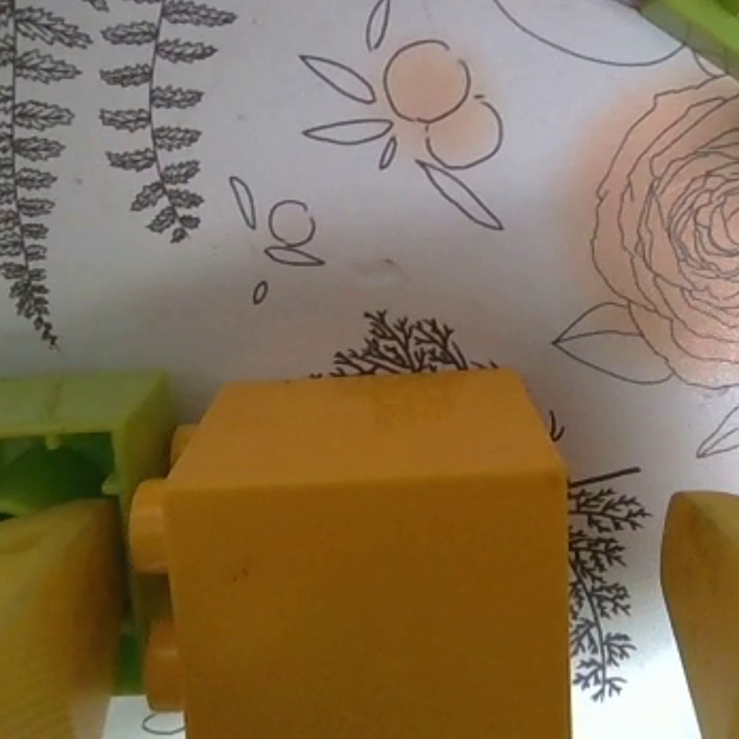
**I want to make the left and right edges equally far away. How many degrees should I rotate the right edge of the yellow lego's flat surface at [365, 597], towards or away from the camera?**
turn it 3 degrees away from the camera

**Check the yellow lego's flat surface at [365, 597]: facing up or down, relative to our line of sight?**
down

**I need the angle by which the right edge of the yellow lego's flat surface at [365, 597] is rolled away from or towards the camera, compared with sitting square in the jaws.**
1 degree towards

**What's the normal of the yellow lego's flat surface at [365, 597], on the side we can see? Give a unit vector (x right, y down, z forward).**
[-0.04, 0.28, -0.96]

